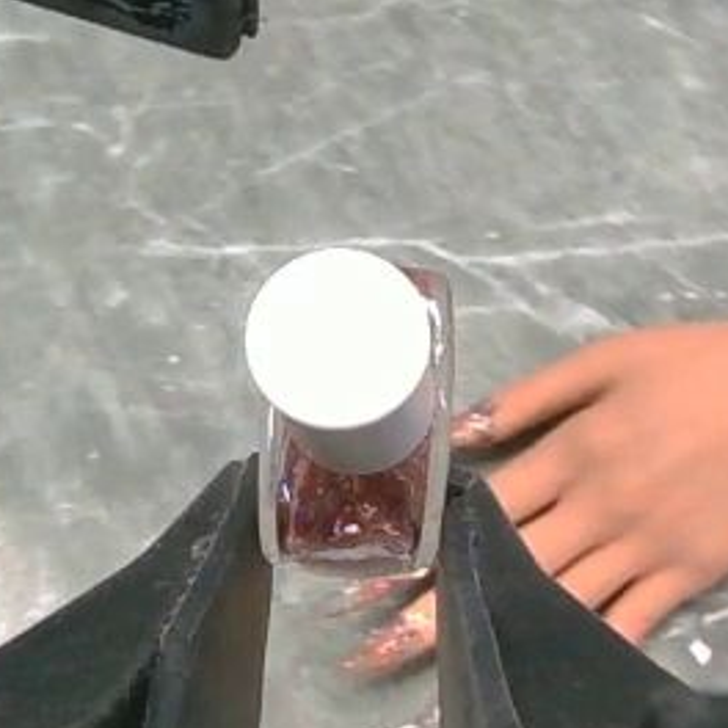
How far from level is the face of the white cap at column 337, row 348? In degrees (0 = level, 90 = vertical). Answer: 10°.
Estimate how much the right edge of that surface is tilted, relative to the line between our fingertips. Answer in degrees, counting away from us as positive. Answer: 0
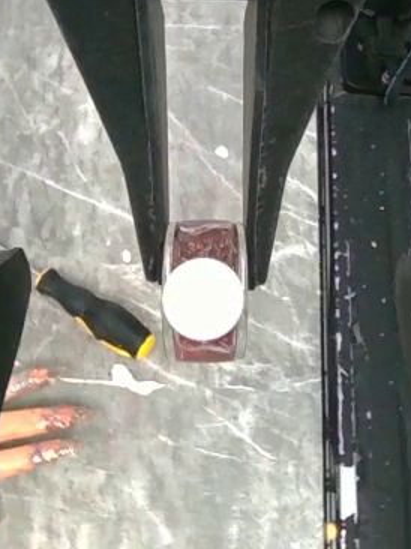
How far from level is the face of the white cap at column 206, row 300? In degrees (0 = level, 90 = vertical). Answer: 19°.
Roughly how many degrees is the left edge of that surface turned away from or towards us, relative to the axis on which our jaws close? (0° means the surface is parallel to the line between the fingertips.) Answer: Towards us by 4°.
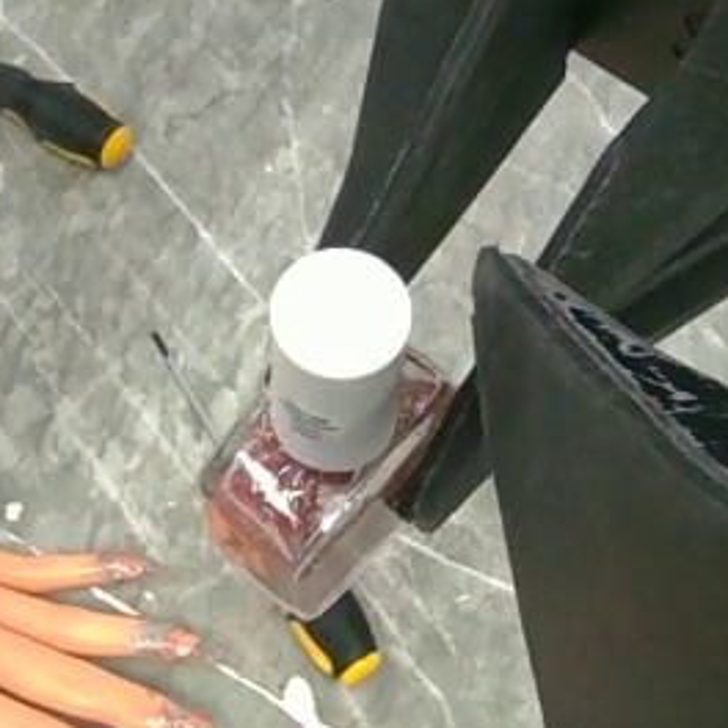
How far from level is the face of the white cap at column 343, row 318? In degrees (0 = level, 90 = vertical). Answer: 16°.
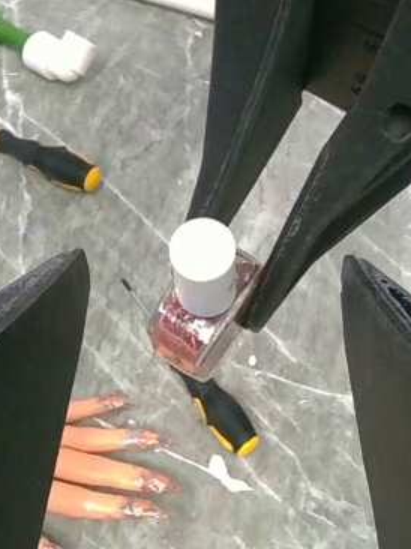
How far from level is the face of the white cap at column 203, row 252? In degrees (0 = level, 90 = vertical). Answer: 16°.
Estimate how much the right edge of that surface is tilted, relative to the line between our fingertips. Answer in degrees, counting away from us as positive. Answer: 1
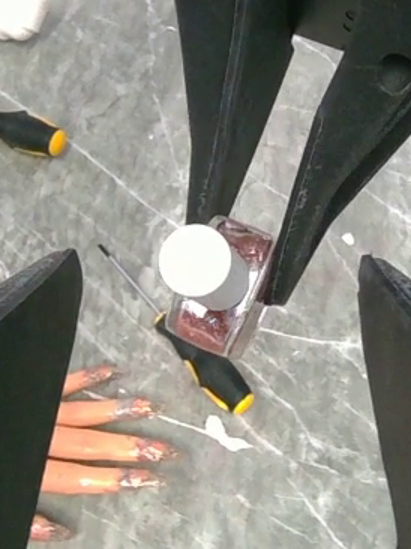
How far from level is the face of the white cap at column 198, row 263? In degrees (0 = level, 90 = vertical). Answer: 22°.
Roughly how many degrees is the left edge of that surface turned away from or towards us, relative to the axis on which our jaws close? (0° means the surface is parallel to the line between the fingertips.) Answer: Away from us by 7°.
